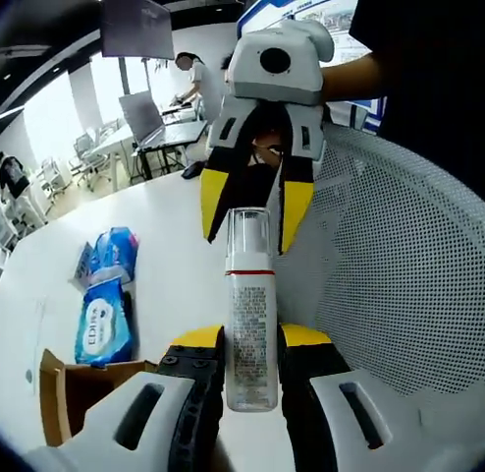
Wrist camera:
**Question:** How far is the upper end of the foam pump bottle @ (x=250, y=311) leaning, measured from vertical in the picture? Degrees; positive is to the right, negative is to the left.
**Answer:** 0

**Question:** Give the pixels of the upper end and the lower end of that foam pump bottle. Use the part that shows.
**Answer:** (x=250, y=207) and (x=251, y=411)

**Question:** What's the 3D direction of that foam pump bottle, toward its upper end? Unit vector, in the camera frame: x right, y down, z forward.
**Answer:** x=0.01, y=-0.93, z=0.37

